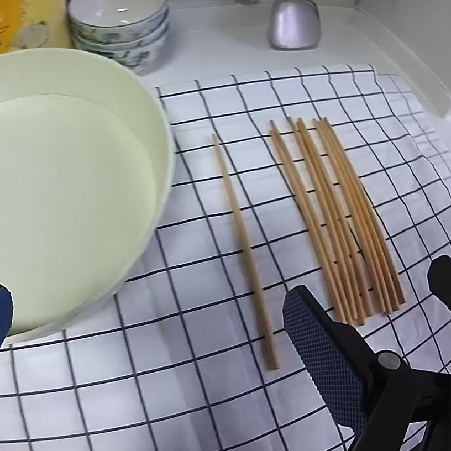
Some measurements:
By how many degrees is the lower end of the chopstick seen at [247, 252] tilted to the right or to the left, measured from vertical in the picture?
Right by 15 degrees.
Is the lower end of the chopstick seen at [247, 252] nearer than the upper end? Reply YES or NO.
YES
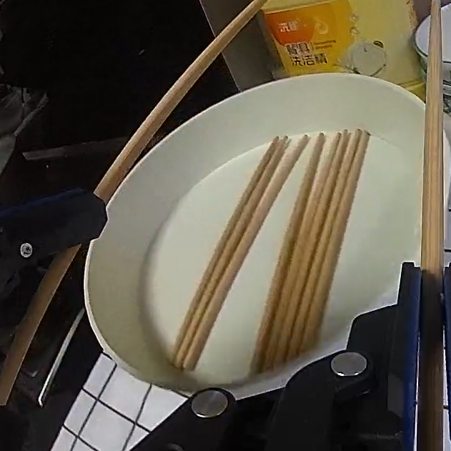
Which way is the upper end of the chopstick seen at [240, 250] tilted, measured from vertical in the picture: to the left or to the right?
Right.
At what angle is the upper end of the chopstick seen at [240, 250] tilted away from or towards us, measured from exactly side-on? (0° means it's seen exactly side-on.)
Away by 28 degrees.
